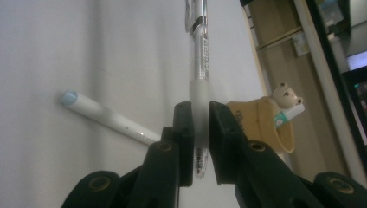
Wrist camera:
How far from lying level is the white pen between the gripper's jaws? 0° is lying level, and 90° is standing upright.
9 deg.
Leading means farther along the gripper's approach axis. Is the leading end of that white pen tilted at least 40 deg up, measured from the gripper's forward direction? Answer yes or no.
Yes.
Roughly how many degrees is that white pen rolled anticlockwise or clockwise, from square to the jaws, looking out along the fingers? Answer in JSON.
{"direction": "anticlockwise", "degrees": 1}
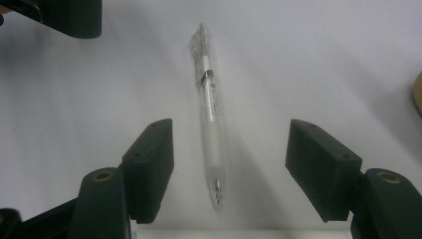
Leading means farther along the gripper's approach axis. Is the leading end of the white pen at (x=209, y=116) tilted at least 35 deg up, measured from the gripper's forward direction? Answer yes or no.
Yes.
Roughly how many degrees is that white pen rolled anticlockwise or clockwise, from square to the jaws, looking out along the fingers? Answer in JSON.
{"direction": "anticlockwise", "degrees": 9}
